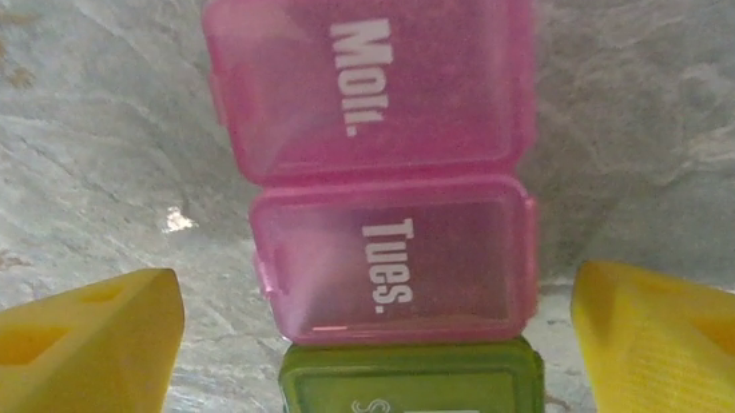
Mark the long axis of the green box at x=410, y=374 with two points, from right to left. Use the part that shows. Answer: x=544, y=373 and x=280, y=374
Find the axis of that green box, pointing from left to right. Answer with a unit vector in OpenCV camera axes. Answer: x=0.99, y=-0.04, z=-0.13
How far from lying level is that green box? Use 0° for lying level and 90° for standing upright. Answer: 0°
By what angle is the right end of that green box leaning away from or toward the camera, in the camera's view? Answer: 3° toward the camera
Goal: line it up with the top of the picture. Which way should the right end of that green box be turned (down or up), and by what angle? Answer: 0°
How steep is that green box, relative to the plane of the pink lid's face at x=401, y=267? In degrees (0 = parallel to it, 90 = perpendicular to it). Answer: 0°
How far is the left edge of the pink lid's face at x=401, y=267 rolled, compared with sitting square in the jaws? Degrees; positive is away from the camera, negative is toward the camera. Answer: 4
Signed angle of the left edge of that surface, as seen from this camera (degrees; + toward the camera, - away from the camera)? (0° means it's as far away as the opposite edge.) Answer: -2
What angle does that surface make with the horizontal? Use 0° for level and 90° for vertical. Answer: 1°
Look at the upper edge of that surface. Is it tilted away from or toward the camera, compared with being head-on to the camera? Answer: Toward the camera
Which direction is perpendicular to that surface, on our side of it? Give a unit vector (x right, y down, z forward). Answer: x=-0.08, y=0.53, z=-0.84
